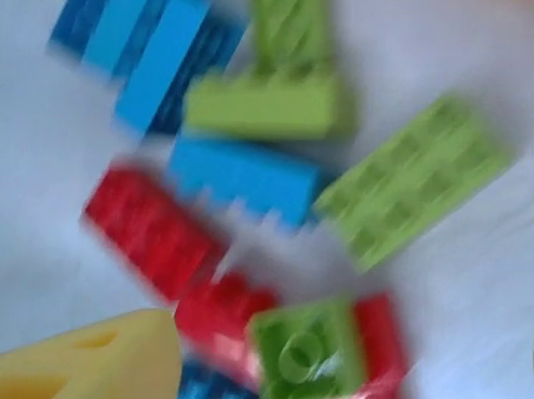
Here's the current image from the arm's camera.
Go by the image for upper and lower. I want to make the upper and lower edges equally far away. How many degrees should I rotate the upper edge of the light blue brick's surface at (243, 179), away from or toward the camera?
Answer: Turn it away from the camera by 7 deg.
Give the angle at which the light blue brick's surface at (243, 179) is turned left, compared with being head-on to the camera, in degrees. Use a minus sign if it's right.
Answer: 32
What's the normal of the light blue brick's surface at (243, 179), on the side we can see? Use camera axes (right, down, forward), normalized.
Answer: (-0.50, 0.13, -0.86)
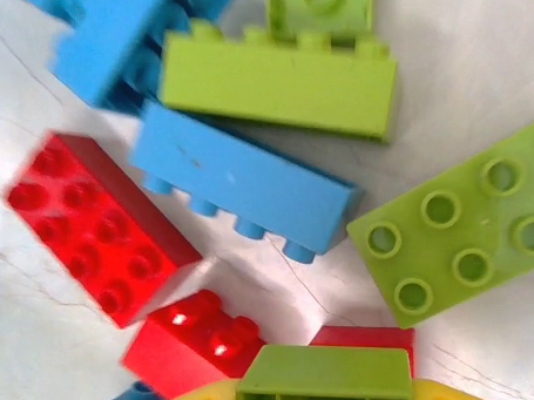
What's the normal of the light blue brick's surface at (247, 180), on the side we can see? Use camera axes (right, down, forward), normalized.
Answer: (-0.33, 0.04, -0.94)
